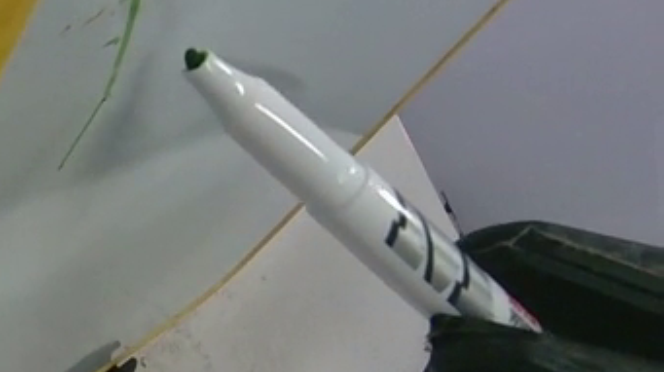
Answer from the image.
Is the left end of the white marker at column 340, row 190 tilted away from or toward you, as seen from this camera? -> toward me
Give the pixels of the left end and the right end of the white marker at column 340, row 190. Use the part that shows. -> column 187, row 52 and column 512, row 347
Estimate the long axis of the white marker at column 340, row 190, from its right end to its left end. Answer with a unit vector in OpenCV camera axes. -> (-0.63, -0.65, -0.43)
